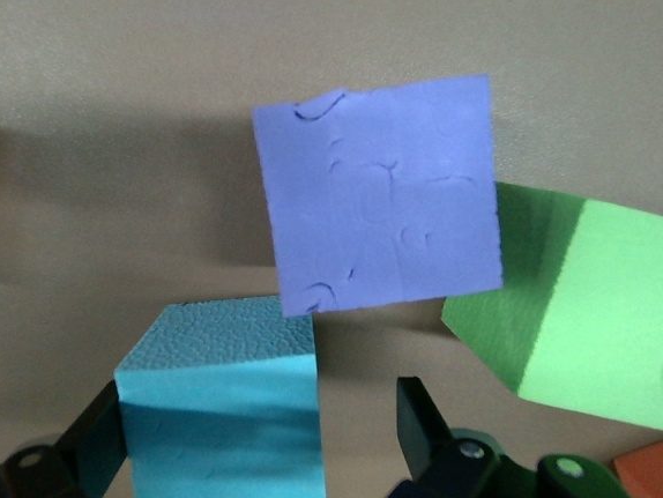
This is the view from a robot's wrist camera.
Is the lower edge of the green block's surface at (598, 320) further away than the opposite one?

Yes

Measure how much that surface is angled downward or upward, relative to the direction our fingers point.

Down by 3°

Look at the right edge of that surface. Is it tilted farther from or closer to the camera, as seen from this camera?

Farther

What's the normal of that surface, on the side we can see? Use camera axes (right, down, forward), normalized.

(0.10, 0.22, -0.97)

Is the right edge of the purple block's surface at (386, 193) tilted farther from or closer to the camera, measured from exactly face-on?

Farther

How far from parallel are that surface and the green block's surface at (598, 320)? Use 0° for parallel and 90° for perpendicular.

1°

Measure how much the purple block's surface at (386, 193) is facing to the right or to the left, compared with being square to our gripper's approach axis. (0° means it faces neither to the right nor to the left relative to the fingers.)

0°

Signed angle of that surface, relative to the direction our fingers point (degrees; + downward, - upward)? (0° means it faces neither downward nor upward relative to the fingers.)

3

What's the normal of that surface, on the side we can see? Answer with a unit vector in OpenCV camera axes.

(0.08, 0.22, -0.97)

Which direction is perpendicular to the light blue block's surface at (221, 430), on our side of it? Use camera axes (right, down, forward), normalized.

(0.09, 0.20, -0.97)

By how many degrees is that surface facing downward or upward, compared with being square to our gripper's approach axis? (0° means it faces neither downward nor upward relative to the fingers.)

Down by 2°

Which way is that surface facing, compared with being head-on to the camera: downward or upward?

Down

